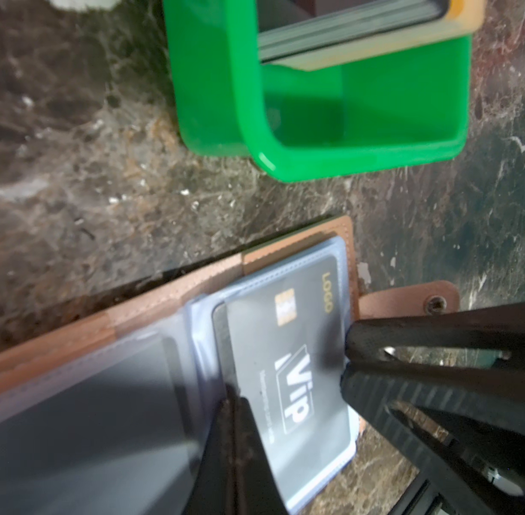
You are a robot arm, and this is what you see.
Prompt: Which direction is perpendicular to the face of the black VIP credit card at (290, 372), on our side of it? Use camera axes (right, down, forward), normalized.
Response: x=0.61, y=0.13, z=-0.78

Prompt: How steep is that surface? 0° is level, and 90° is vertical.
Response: 3°

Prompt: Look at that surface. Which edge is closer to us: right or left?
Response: the left edge

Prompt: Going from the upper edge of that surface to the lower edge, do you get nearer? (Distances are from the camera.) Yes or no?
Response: no

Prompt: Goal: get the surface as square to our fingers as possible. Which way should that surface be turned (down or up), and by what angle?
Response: turn it down by 20°

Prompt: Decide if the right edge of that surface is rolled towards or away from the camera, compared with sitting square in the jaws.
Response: away from the camera

